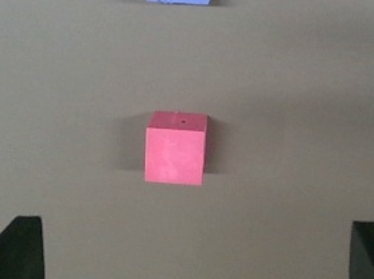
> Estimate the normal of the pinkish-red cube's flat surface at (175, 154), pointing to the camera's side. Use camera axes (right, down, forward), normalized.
(-0.10, 0.32, -0.94)
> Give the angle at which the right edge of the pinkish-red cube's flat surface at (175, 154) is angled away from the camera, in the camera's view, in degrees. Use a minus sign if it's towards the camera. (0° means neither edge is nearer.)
-7
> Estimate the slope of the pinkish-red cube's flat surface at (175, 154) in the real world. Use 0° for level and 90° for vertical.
2 deg
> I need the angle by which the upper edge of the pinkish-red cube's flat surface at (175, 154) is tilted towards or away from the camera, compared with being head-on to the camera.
Towards by 21 deg
